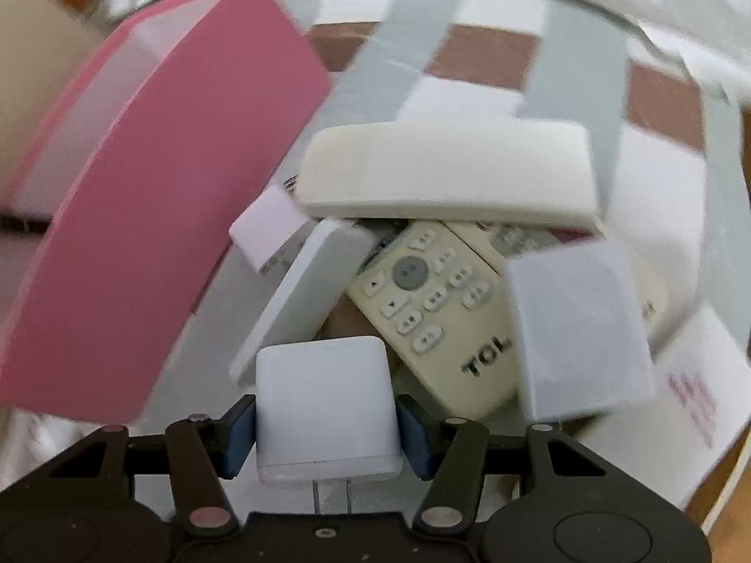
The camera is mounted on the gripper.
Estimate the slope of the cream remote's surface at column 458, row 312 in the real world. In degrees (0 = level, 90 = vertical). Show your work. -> Normal (right, down, forward): (-0.32, -0.30, -0.90)
Up: (-0.32, -0.34, -0.89)
Result: 2°
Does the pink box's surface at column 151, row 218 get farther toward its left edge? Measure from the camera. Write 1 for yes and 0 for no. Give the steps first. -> Normal (right, down, forward): (0.84, 0.34, -0.42)
Result: 0
